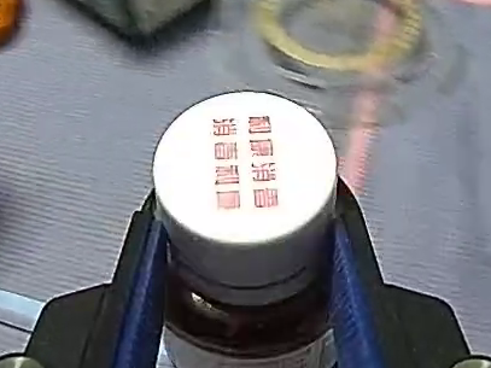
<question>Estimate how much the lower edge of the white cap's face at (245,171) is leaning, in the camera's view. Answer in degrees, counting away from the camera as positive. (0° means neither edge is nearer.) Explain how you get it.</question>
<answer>Normal (right, down, forward): x=-0.04, y=-0.53, z=-0.85
Result: -33</answer>
